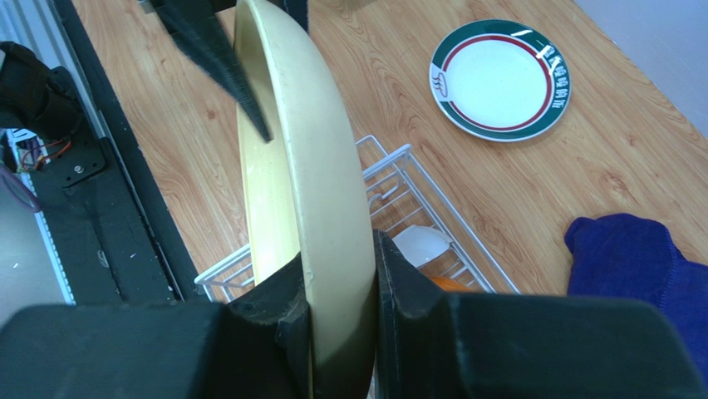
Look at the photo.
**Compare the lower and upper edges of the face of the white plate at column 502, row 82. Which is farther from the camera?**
upper

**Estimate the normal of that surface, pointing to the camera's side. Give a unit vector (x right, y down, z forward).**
(-0.05, -0.23, -0.97)

